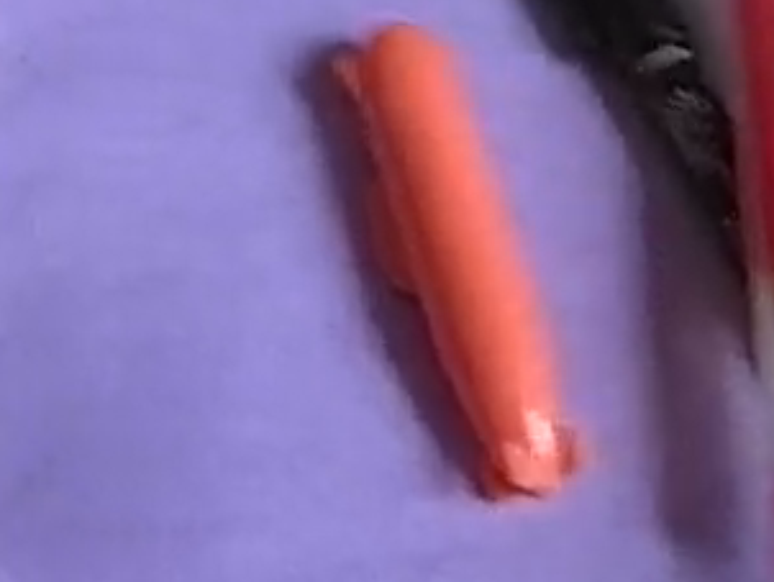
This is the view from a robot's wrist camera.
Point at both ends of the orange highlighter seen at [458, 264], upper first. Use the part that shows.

[375, 27] and [542, 499]

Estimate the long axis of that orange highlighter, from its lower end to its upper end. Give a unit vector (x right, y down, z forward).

(-0.28, -0.90, 0.33)

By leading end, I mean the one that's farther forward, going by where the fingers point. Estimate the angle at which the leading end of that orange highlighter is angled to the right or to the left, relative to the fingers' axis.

18 degrees to the left

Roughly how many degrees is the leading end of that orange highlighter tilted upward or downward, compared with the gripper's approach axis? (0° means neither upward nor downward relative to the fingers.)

29 degrees upward

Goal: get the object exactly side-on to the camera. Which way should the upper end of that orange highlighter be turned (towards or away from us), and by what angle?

Turn it 20 degrees towards us

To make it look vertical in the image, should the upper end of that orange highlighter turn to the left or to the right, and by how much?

Turn it 19 degrees to the right

